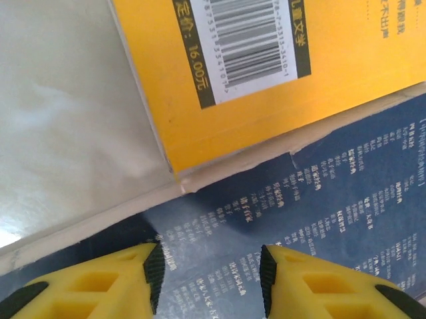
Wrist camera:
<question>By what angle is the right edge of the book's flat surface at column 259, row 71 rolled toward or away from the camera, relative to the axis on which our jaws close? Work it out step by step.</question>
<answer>Normal (right, down, forward): x=0.29, y=0.28, z=-0.92
Line between the fingertips: x=1.00, y=0.01, z=0.01
Result: 16 deg away</answer>
